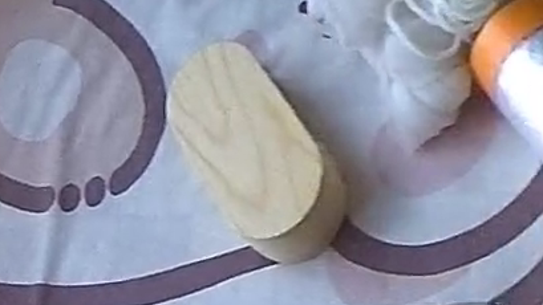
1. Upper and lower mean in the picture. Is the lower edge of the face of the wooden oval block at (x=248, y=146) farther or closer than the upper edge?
closer
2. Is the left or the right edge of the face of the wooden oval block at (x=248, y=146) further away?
left
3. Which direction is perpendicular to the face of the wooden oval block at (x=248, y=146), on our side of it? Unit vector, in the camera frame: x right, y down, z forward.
(-0.44, -0.44, -0.78)
